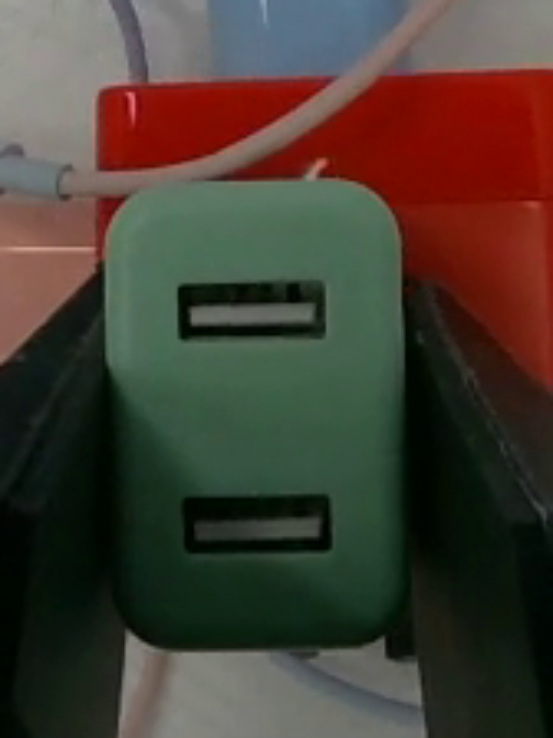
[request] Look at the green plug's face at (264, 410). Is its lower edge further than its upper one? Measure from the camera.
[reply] Yes.
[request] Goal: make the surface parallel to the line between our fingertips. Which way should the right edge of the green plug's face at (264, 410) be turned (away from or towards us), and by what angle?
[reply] 0°.
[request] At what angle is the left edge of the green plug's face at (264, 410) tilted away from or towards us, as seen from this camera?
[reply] 1° away.
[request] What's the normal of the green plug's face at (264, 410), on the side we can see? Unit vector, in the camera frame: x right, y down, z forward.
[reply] (-0.01, 0.12, -0.99)
